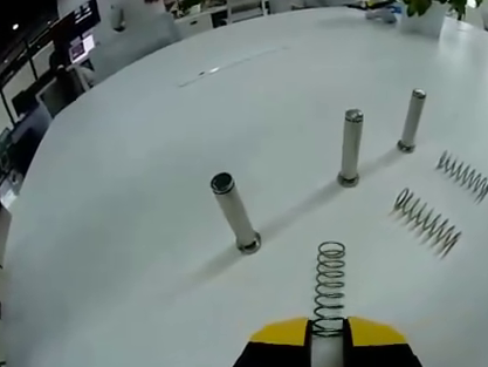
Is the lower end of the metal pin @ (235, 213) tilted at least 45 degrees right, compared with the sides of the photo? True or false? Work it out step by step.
Ends: lower (253, 252); upper (218, 173)
Result: False.
